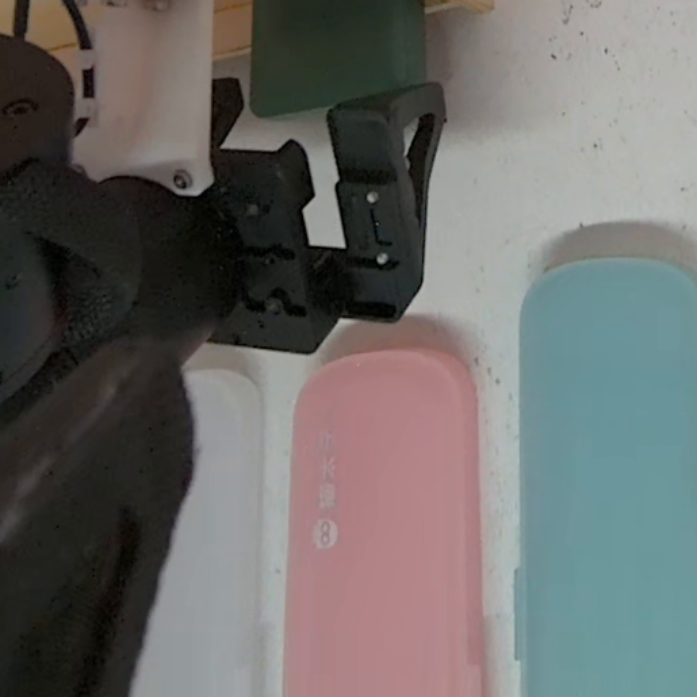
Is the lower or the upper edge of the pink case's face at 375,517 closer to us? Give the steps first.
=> Normal (right, down, forward): [-0.52, 0.09, -0.85]
Result: the upper edge
